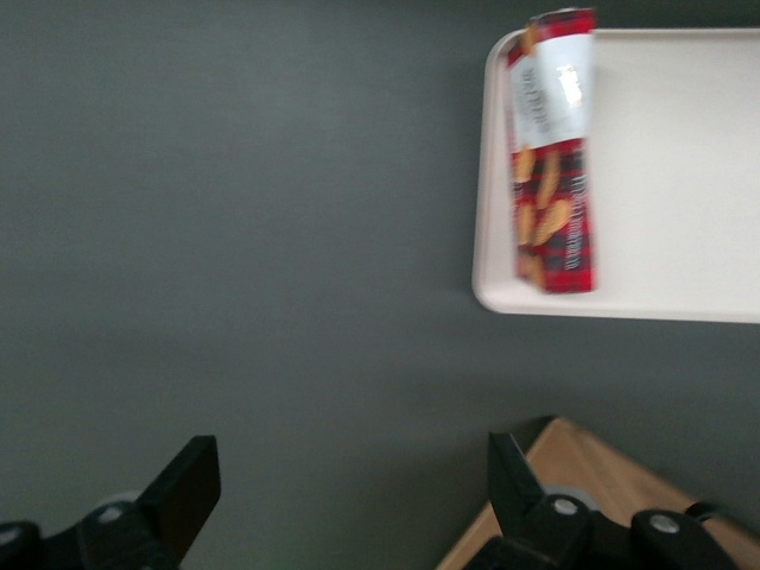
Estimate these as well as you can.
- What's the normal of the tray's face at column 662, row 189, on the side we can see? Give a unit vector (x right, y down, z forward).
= (-0.08, 0.17, -0.98)
